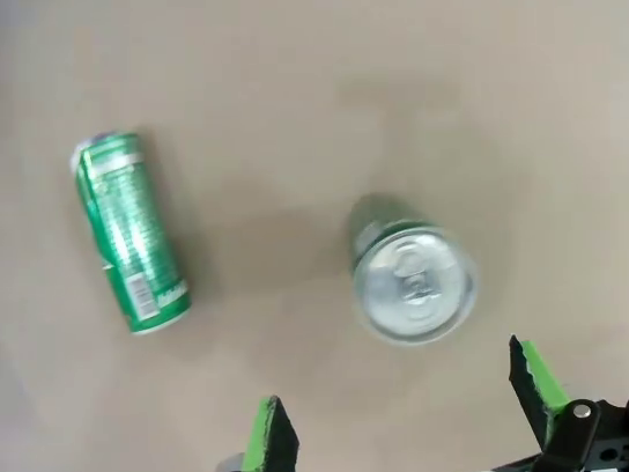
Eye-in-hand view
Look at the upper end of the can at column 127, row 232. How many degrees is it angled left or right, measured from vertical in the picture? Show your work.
Ends: upper column 100, row 134; lower column 163, row 327
Result: Left by 18°.
